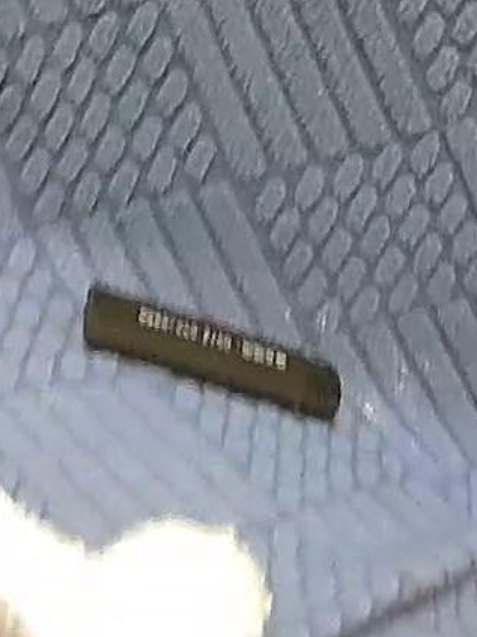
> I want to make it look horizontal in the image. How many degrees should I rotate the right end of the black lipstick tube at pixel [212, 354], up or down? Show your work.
Ends: right [342, 400]; left [82, 310]
Result: turn it 19 degrees up
